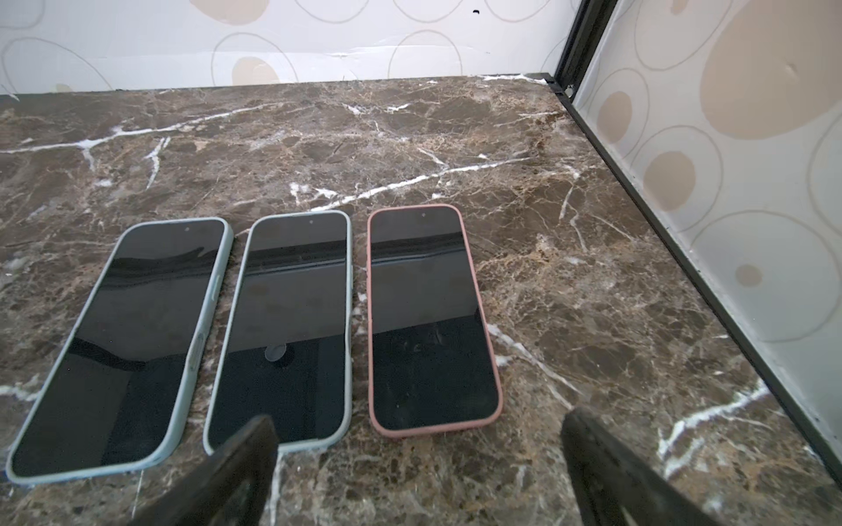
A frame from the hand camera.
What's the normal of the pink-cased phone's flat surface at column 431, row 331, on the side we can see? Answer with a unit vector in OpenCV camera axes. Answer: [0.04, -0.55, -0.84]
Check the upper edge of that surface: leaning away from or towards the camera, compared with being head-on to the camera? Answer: away from the camera
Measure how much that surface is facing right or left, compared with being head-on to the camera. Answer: 5° right
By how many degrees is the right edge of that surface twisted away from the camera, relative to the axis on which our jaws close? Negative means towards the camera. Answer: 2
